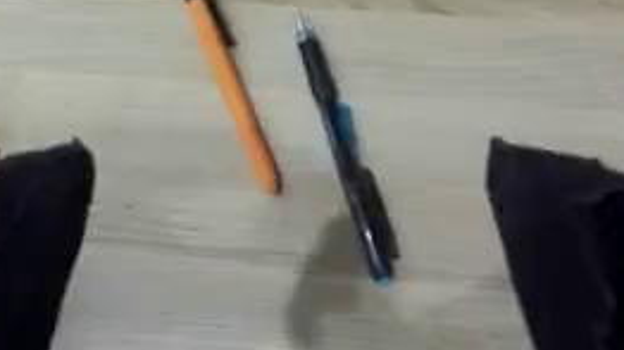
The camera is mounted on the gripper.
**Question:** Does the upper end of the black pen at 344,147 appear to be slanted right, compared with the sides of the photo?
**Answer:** nope

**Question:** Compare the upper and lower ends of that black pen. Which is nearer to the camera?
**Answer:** lower

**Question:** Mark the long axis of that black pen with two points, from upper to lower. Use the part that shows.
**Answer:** 297,15 and 392,282

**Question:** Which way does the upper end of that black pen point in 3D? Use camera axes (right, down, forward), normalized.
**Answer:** (-0.32, -0.93, 0.19)

